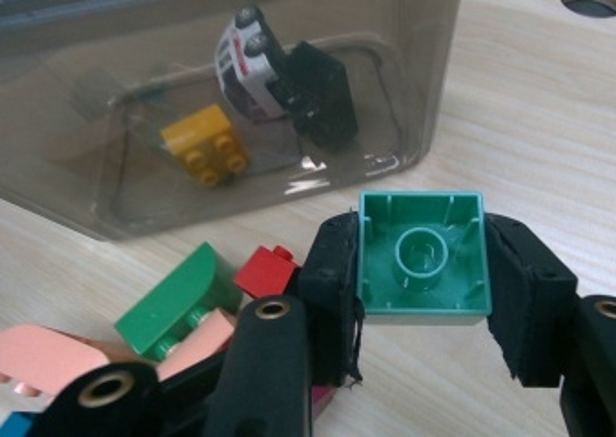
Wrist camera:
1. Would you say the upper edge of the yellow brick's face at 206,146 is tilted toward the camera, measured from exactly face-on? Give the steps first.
Normal (right, down, forward): x=0.16, y=0.88, z=-0.44
Result: yes
